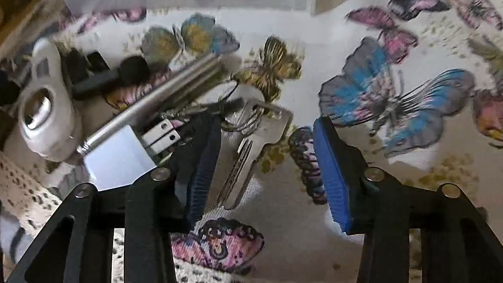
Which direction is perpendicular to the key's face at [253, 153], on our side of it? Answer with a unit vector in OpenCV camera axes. (-0.12, -0.43, -0.89)
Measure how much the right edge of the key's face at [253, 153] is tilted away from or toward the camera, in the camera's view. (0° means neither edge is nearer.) toward by 7°
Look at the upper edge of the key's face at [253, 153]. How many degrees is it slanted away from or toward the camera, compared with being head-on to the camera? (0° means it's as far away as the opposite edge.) away by 23°
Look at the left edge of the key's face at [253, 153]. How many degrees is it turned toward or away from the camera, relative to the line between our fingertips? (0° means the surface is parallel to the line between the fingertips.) away by 5°
